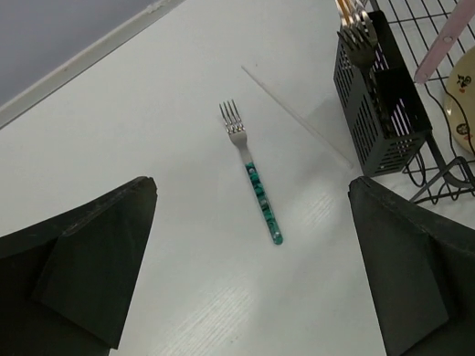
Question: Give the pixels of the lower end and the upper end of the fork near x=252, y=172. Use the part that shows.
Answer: x=280, y=244 and x=224, y=102

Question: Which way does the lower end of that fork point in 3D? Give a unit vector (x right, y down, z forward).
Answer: (0.32, 0.87, -0.38)

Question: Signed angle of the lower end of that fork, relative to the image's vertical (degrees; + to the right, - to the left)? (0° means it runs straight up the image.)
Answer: 21

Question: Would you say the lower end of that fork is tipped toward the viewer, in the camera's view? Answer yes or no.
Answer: Yes.

